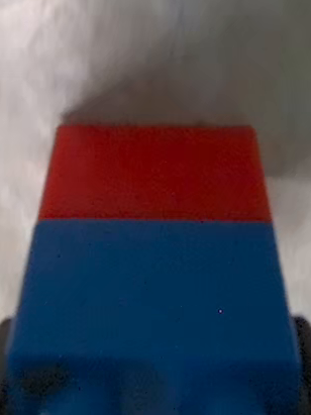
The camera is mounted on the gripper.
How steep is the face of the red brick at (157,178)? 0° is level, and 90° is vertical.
81°
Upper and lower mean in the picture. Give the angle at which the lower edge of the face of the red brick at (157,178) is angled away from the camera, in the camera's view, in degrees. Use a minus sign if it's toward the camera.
-55
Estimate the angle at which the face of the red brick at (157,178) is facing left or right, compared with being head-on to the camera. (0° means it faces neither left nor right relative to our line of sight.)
3° right
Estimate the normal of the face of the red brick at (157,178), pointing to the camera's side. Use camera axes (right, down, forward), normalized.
[0.03, -0.79, -0.61]
